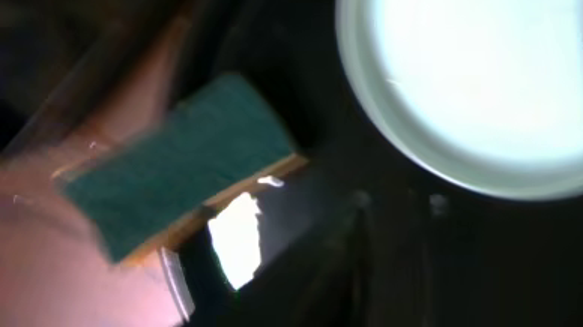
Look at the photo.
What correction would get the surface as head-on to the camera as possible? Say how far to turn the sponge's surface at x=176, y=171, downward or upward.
Turn it 2 deg down.
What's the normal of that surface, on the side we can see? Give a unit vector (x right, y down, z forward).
x=-0.02, y=-0.04, z=-1.00
